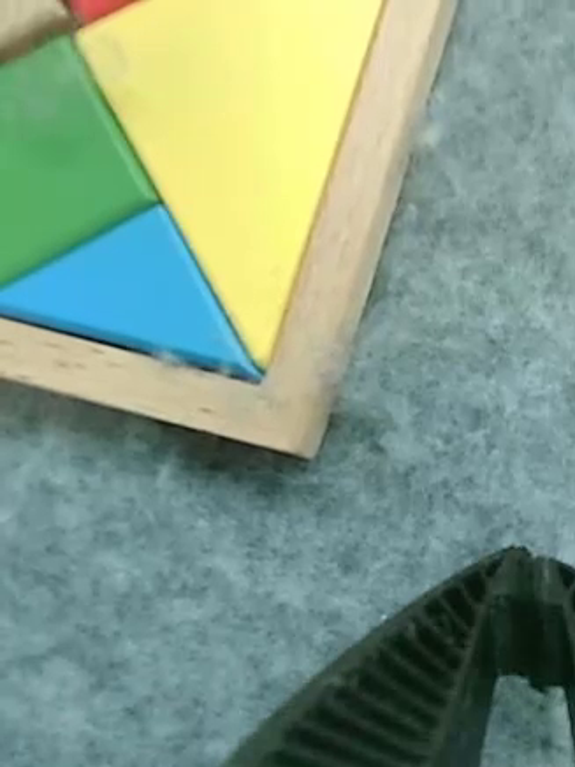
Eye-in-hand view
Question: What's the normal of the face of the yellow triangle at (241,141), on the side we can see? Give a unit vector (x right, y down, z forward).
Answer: (-0.28, -0.18, -0.94)

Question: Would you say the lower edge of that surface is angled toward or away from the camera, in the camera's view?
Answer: Toward the camera.

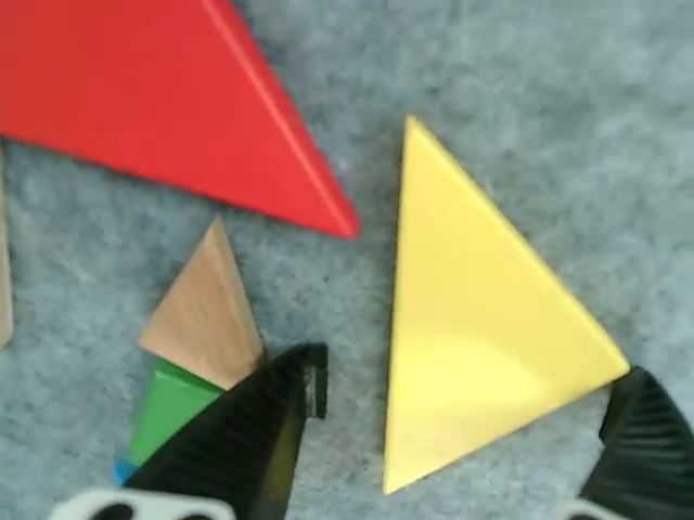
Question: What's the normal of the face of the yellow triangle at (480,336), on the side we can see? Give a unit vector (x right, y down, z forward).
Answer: (-0.11, 0.46, -0.88)

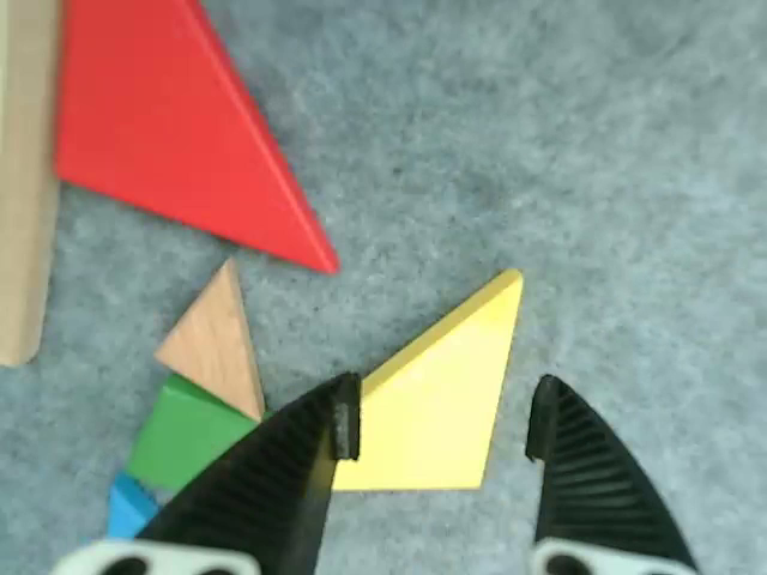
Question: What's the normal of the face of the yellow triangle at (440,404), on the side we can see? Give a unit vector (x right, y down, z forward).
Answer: (0.03, 0.40, -0.91)

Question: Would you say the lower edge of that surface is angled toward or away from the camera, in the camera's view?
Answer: Away from the camera.

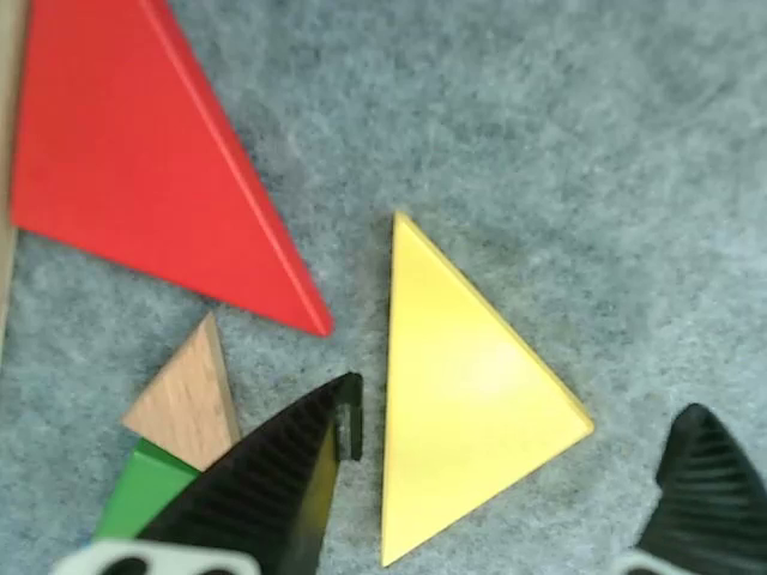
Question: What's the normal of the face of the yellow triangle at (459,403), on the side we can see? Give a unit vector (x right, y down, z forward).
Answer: (-0.09, 0.35, -0.93)

